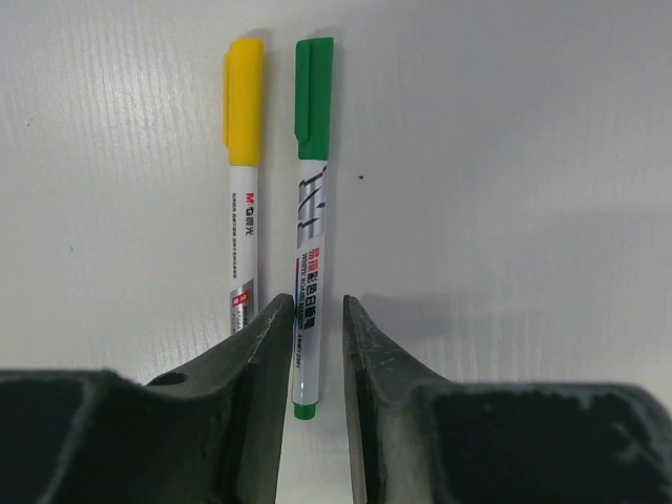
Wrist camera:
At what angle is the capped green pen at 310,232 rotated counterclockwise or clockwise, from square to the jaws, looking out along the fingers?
clockwise by 3 deg
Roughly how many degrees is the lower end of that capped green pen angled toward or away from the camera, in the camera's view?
away from the camera by 10 deg
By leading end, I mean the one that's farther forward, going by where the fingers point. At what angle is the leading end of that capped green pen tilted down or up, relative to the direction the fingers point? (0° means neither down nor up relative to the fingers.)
up by 51 deg
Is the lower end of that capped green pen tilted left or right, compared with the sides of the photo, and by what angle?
left by 1 deg
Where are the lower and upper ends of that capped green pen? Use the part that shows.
305,419 and 315,36
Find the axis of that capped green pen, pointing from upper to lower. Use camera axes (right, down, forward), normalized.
[-0.04, 0.98, 0.19]
